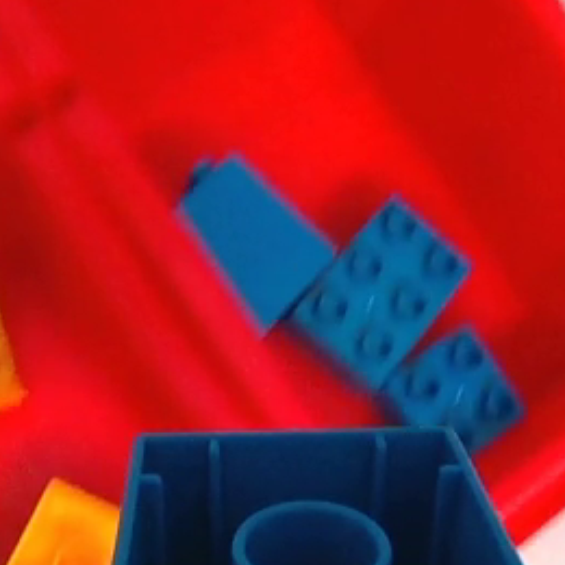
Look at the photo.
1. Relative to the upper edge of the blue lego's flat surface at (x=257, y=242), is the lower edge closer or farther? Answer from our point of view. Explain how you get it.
Normal (right, down, forward): (0.21, -0.25, -0.94)
Result: closer
